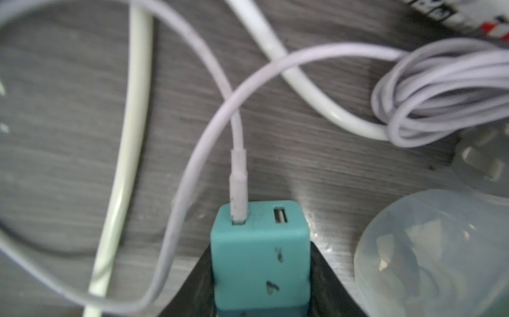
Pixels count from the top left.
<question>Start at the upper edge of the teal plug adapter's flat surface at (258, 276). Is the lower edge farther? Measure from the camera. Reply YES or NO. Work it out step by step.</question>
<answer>Normal (right, down, forward): [-0.02, 0.12, -0.99]
Result: YES</answer>
